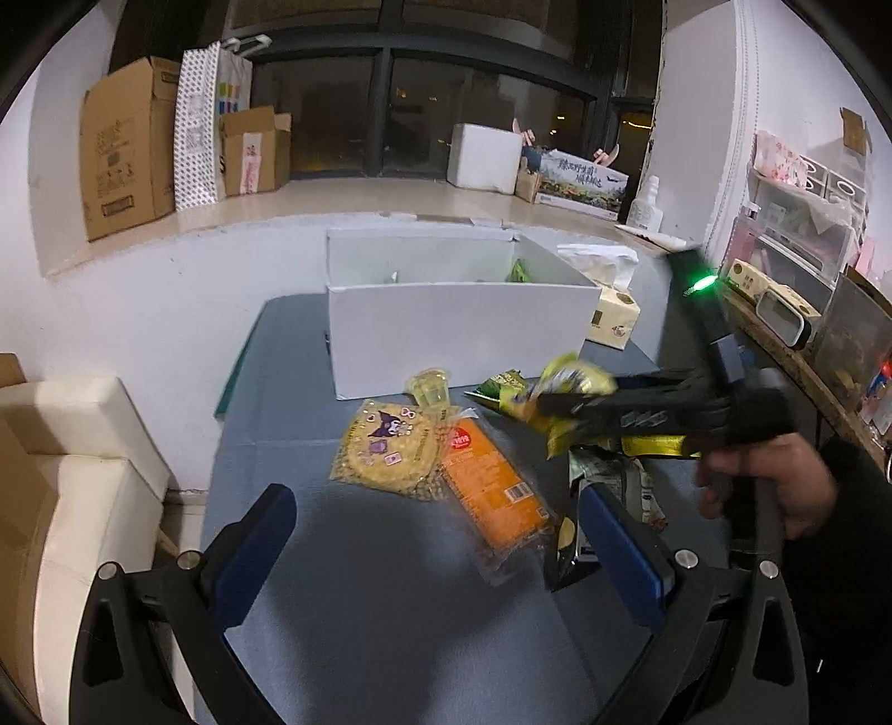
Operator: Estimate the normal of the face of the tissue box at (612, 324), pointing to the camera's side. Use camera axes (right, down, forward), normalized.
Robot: [-0.25, 0.55, -0.80]
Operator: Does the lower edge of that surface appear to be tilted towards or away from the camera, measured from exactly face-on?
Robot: away from the camera
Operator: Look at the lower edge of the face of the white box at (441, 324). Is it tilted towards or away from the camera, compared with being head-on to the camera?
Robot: away from the camera
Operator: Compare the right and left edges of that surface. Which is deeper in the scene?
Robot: the right edge
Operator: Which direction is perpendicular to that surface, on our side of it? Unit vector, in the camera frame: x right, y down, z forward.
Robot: [0.30, 0.60, -0.74]
